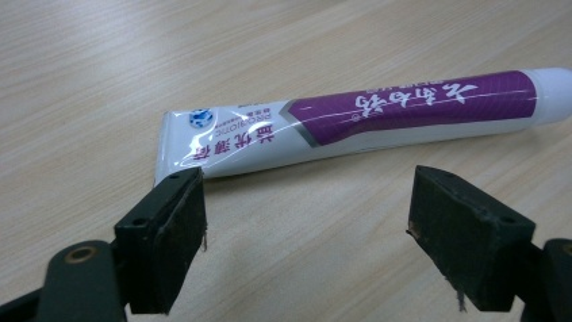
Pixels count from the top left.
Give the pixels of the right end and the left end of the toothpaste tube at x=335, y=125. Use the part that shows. x=571, y=93 and x=150, y=151
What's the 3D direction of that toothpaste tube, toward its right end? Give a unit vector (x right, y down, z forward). x=0.99, y=-0.13, z=-0.06
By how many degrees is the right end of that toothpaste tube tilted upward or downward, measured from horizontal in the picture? Up by 8°.
